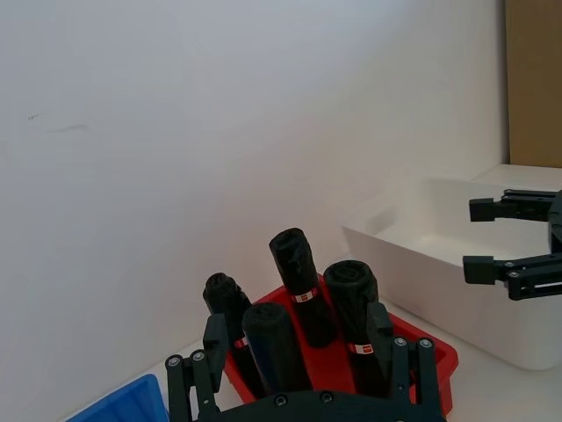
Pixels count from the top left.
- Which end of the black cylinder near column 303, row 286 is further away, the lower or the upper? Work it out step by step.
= Ends: upper column 283, row 231; lower column 325, row 345
Axis, lower to upper (right, down, forward): (-0.32, -0.87, -0.37)
Result: Lower.
